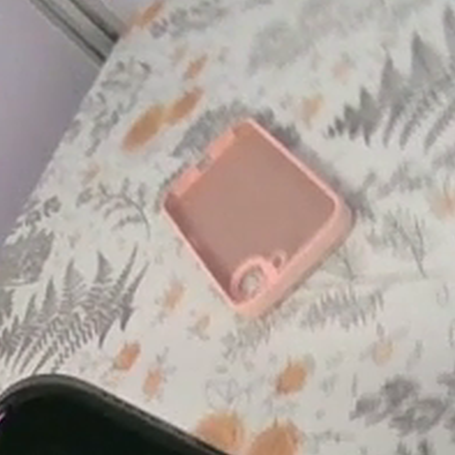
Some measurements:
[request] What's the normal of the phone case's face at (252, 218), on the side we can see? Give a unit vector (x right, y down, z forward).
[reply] (-0.66, -0.56, -0.50)
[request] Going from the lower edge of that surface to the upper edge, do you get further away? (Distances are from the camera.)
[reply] yes
